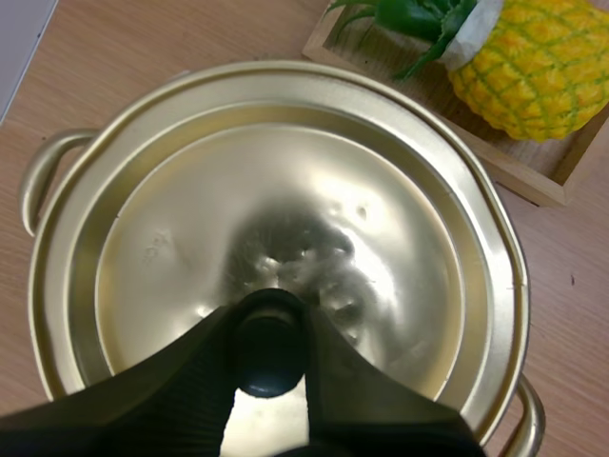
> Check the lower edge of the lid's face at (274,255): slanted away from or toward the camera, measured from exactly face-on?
Away
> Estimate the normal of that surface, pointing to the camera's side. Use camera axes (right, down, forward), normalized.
x=-0.04, y=0.11, z=-0.99
